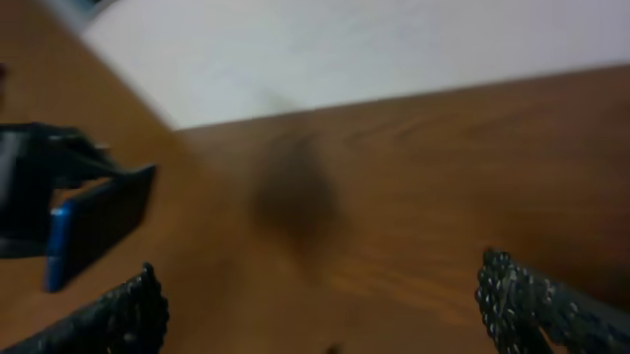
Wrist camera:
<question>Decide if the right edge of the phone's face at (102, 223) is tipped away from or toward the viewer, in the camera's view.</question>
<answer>Away from the viewer.</answer>
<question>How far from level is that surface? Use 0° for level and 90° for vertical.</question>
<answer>48°.</answer>
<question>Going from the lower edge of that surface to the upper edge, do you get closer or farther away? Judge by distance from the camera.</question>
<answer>Closer.</answer>
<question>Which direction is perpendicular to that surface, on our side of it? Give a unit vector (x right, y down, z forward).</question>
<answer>[0.97, 0.23, 0.11]</answer>
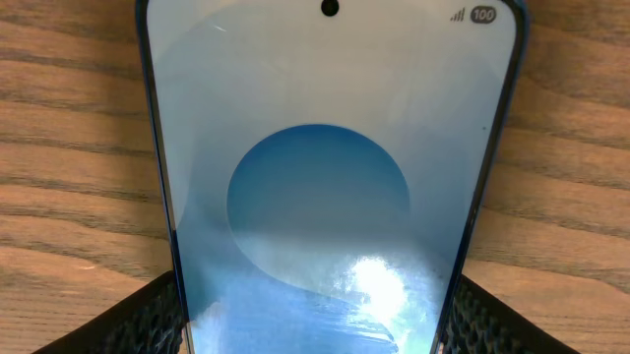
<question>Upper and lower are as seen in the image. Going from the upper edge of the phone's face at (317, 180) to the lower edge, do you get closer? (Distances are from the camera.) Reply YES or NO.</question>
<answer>NO</answer>
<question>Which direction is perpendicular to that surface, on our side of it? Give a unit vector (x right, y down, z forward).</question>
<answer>[-0.03, 0.39, -0.92]</answer>
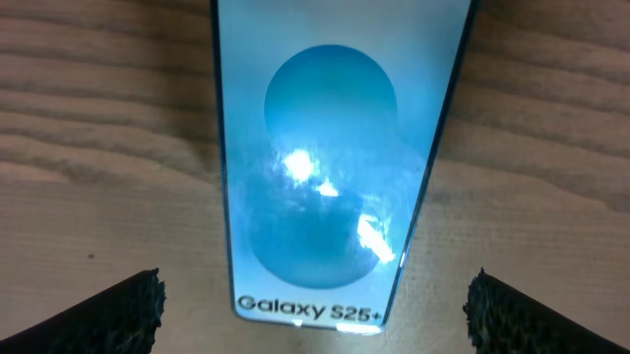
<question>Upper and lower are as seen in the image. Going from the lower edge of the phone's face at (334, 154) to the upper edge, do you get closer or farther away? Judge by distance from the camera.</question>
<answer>Closer.</answer>
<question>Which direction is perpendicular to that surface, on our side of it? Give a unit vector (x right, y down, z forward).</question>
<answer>[-0.03, 0.49, -0.87]</answer>
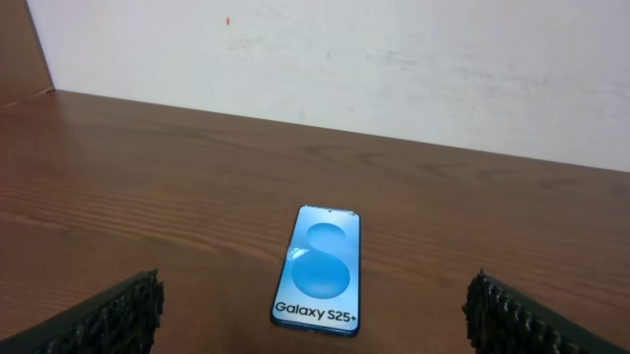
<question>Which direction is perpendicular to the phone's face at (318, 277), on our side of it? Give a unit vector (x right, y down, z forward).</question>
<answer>[0.11, -0.84, -0.53]</answer>
